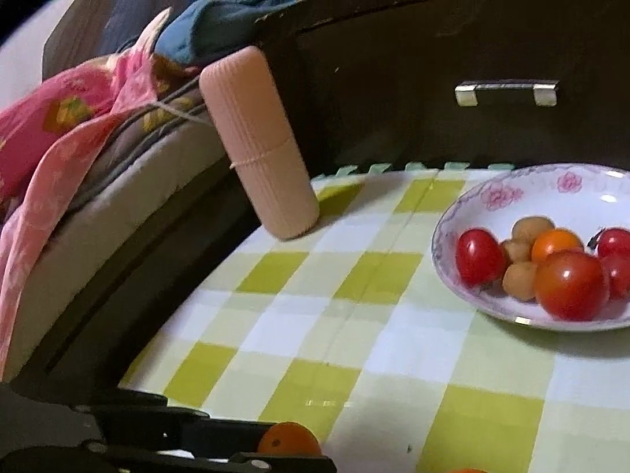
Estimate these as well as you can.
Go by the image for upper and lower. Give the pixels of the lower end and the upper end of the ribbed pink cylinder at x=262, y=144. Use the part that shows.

x=299, y=236 and x=230, y=54

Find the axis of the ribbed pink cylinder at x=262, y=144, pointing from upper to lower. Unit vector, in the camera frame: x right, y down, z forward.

x=0.34, y=0.81, z=0.47

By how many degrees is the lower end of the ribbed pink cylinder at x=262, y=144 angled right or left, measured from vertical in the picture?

right by 21 deg

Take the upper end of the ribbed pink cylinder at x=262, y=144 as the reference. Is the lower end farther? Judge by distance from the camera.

yes

